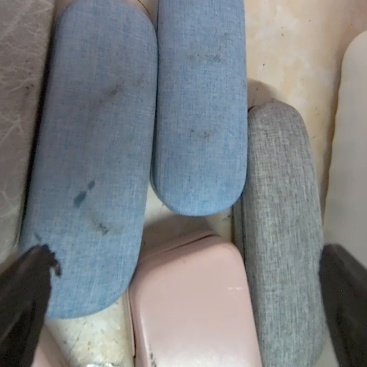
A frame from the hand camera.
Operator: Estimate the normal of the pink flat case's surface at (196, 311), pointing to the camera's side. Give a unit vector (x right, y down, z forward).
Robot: (0.39, 0.11, -0.92)
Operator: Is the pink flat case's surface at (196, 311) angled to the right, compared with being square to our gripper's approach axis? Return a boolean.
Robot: true
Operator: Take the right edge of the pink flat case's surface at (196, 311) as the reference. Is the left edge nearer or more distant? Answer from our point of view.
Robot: nearer
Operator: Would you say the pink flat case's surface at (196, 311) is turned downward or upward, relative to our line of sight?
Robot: downward
